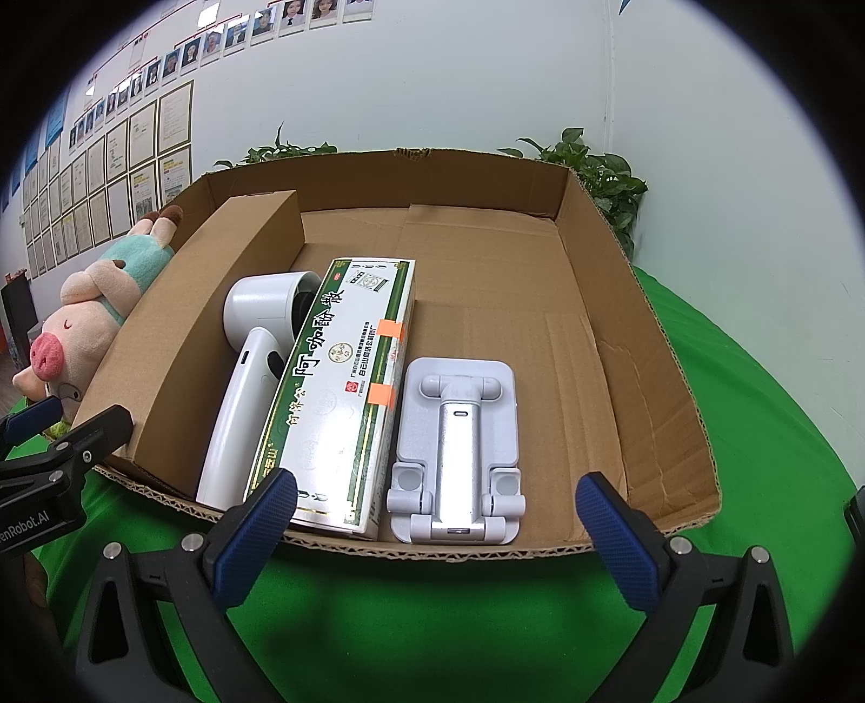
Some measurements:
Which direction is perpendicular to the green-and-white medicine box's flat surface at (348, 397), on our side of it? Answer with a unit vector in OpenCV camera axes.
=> x=0.02, y=-0.63, z=-0.78
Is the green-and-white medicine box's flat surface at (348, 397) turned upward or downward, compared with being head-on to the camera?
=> up
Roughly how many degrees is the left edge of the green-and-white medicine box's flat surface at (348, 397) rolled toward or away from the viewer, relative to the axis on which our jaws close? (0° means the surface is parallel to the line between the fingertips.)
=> toward by 1°
